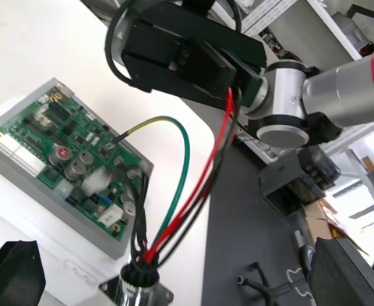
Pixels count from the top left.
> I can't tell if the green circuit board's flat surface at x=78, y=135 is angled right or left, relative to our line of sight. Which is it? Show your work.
Normal (right, down, forward): (0.69, -0.54, -0.48)
Result: right
